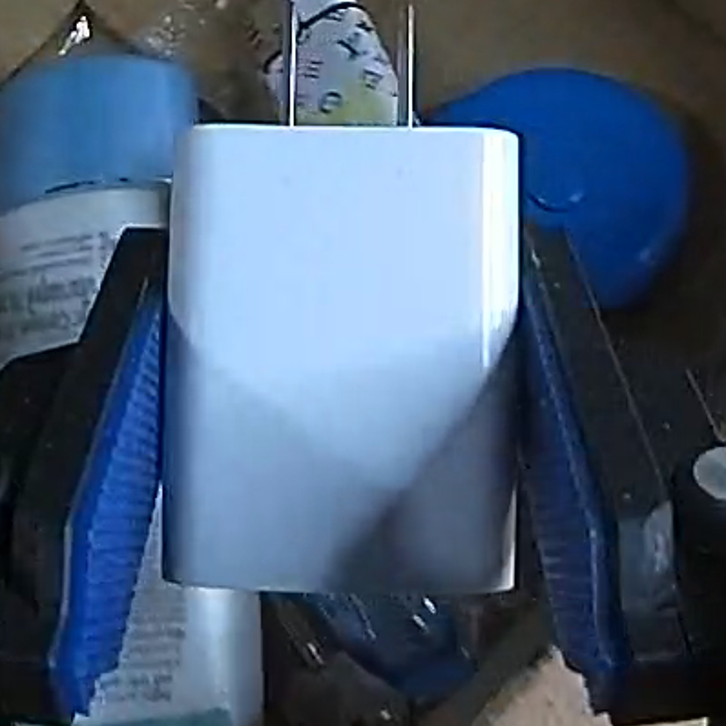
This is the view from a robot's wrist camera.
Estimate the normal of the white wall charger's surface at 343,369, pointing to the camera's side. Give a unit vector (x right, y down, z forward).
(-0.04, 0.06, -1.00)
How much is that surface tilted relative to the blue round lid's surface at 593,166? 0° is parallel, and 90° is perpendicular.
18 degrees
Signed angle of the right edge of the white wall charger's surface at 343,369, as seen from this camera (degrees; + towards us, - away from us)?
3
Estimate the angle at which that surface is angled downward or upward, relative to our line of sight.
4 degrees downward
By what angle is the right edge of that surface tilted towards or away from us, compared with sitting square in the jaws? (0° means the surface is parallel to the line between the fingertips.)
4 degrees towards us
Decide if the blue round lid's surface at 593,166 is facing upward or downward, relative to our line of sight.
Upward
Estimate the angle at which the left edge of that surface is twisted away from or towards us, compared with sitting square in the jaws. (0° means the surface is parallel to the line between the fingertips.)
6 degrees away from us
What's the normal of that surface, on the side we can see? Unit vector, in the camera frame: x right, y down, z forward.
(-0.08, -0.25, -0.97)
